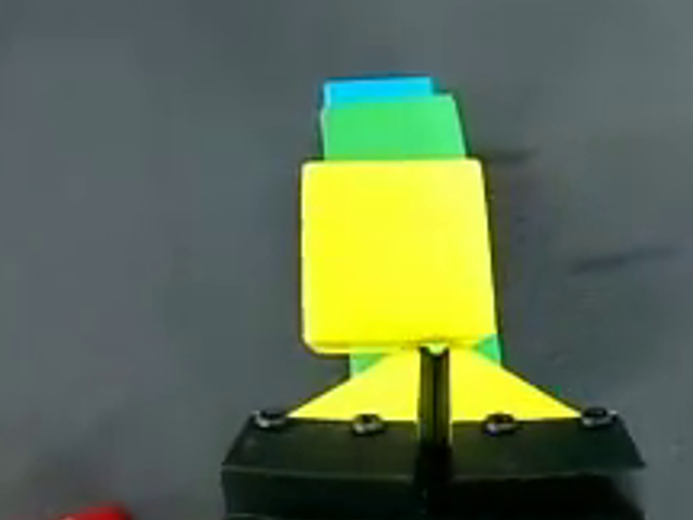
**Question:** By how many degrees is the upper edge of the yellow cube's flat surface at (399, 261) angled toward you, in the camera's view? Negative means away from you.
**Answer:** -8

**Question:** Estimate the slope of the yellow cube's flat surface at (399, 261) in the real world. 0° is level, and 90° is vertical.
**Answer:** 8°.

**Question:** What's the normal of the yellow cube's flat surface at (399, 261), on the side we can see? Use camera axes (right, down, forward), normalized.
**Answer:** x=-0.16, y=-0.14, z=-0.98

